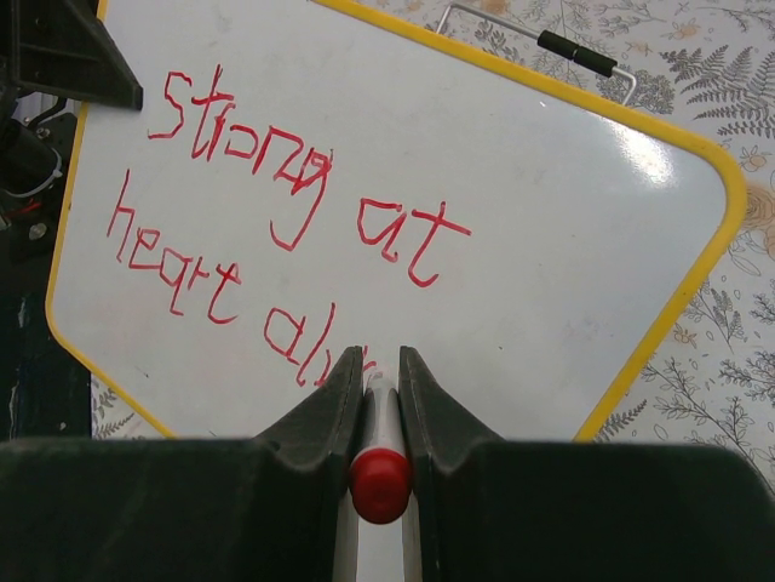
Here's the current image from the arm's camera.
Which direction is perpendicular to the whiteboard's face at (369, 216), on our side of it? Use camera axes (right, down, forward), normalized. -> x=-0.43, y=0.11, z=-0.90
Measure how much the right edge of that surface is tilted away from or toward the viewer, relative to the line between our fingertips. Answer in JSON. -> {"direction": "toward", "degrees": 25}
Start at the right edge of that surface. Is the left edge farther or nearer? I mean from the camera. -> farther
